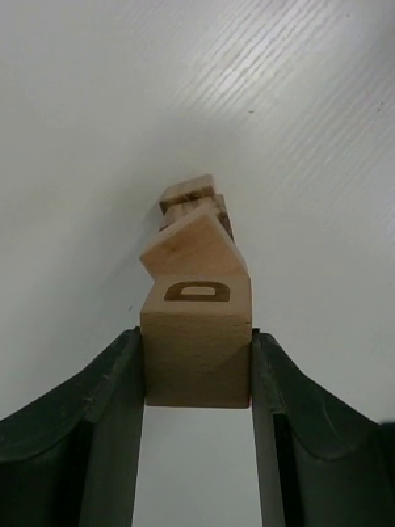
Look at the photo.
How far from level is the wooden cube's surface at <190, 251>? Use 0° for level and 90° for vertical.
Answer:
12 deg.
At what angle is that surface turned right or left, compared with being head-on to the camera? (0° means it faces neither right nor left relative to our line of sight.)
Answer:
9 deg left.
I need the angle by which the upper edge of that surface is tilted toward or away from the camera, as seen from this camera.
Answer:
5 deg toward.
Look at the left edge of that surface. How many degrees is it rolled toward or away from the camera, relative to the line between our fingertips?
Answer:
6 deg away.
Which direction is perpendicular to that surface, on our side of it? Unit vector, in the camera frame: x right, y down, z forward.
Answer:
x=-0.15, y=0.11, z=-0.98
